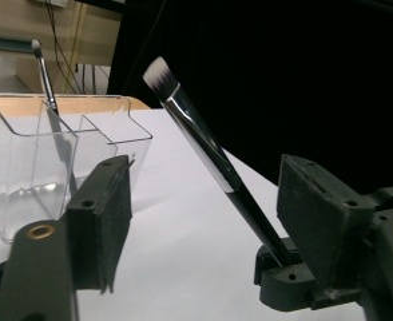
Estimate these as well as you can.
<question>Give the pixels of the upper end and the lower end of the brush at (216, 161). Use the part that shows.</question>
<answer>(150, 63) and (287, 266)</answer>
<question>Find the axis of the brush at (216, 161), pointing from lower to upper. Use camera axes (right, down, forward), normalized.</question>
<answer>(-0.49, -0.67, -0.56)</answer>
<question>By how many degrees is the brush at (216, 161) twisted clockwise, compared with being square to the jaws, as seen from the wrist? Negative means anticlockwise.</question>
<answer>-33</answer>
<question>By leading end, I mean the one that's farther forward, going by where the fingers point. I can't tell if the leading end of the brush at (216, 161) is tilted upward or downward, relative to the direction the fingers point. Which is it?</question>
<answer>down</answer>
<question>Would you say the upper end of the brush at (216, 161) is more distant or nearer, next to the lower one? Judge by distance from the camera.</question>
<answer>nearer</answer>
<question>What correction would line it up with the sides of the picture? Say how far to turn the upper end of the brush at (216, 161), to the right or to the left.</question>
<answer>turn it 34° right</answer>
